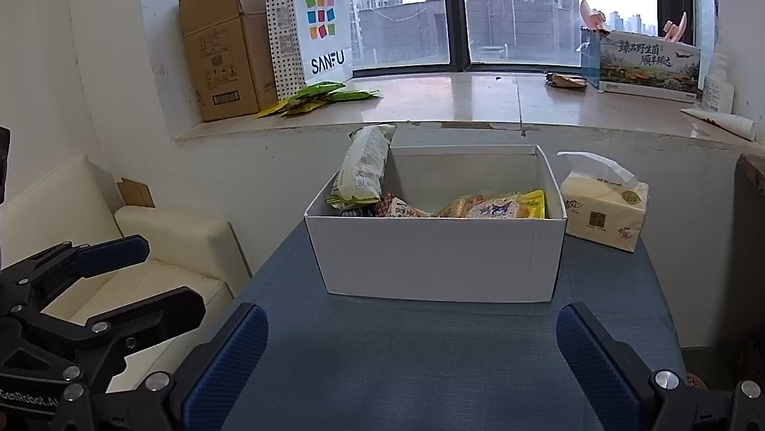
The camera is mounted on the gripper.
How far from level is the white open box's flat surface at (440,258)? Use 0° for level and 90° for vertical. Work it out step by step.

Normal (right, down, forward): x=-0.24, y=0.54, z=-0.81
Up: x=-0.14, y=-0.84, z=-0.52
Result: 90°.

